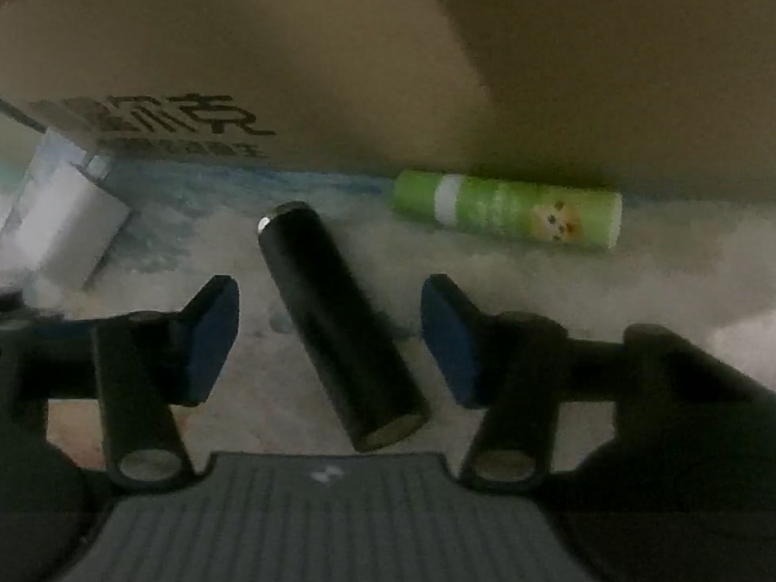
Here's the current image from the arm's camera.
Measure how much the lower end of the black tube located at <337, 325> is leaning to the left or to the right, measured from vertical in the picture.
To the right by 29 degrees.
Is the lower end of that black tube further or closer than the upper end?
Closer.
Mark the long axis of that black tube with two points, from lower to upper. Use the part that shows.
<402, 440> and <275, 208>
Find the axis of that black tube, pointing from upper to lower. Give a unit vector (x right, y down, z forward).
x=0.46, y=0.72, z=-0.51
